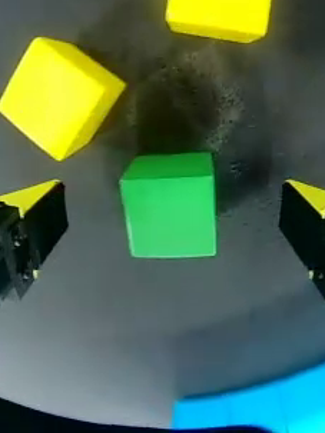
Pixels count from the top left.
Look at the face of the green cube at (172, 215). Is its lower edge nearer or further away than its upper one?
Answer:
further away
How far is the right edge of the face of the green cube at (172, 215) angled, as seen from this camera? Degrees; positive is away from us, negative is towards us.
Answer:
-7
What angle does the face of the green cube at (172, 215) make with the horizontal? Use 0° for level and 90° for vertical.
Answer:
1 degree
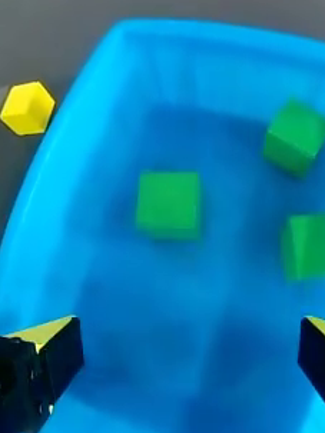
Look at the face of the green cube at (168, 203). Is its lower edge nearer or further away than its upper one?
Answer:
nearer
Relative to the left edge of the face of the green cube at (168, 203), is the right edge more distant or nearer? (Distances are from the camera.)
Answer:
nearer
